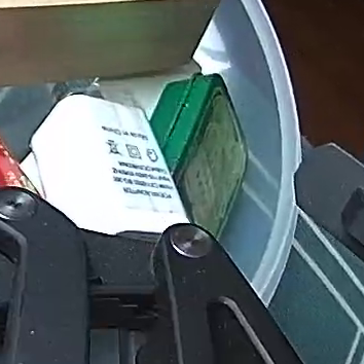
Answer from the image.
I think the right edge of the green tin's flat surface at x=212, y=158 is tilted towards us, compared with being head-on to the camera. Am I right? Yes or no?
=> No.
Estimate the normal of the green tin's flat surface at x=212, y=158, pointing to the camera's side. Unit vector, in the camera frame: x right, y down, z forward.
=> [0.88, -0.01, -0.47]
